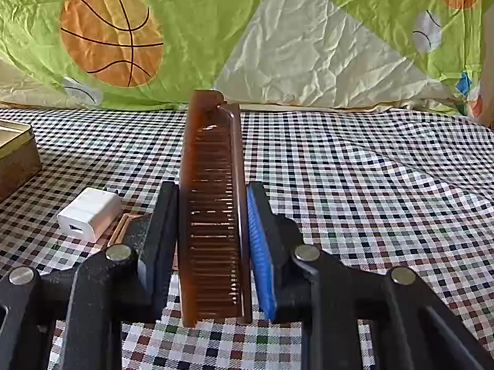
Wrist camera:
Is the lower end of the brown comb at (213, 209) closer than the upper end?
yep

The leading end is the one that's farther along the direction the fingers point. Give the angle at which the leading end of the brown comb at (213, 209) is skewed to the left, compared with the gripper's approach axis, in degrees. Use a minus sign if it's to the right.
1

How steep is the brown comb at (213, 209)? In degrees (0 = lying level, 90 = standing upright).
30°

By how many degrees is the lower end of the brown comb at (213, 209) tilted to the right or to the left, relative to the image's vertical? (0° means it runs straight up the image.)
right by 1°

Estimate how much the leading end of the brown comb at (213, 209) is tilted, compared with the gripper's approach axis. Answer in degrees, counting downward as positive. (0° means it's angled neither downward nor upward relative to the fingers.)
-36

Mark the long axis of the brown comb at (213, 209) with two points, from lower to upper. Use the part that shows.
(214, 327) and (211, 89)

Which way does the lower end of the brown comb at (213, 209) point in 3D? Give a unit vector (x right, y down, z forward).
x=0.07, y=0.90, z=-0.42

